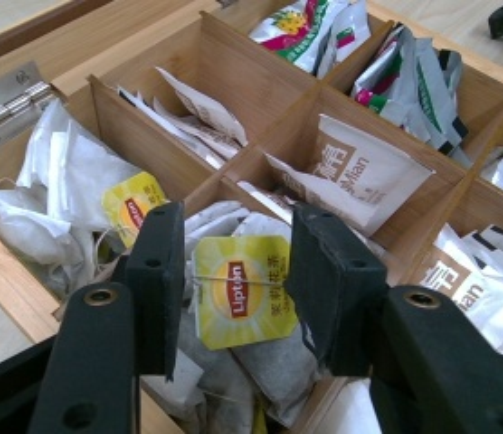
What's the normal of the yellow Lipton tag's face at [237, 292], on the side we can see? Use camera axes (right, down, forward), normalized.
[0.51, -0.08, -0.85]
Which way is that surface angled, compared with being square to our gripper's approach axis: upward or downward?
Up.
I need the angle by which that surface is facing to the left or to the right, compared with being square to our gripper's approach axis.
26° right.
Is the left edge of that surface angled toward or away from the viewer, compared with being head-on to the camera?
Toward.
